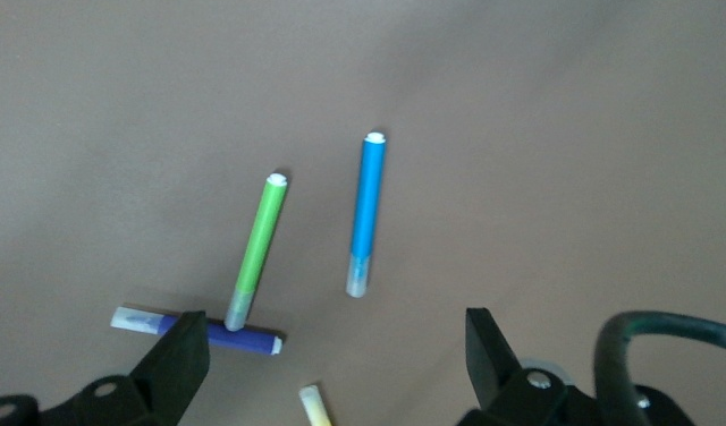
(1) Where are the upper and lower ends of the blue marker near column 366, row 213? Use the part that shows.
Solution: column 377, row 131 and column 354, row 297
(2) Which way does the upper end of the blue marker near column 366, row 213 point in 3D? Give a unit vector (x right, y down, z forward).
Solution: [0.12, -0.92, -0.36]
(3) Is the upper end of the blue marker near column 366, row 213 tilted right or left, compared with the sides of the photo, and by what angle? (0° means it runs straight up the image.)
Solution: 8° right
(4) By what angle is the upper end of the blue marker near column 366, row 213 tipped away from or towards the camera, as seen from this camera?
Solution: 22° towards the camera
